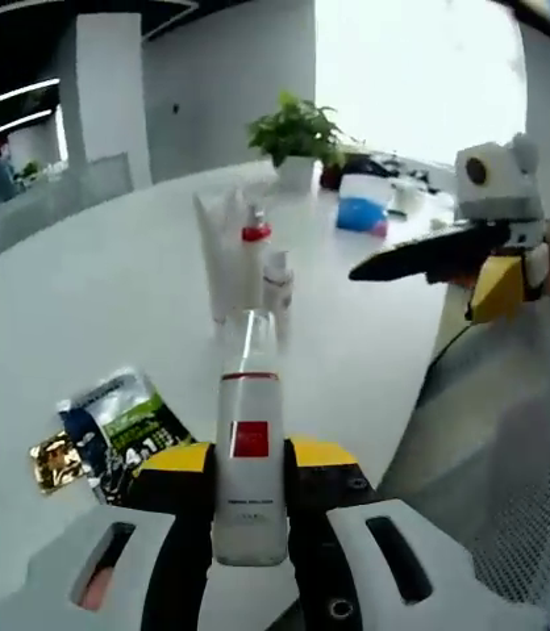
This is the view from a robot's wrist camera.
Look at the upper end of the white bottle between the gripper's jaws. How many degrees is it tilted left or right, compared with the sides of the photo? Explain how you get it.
Ends: upper (253, 310); lower (247, 565)
Result: Right by 1 degree.

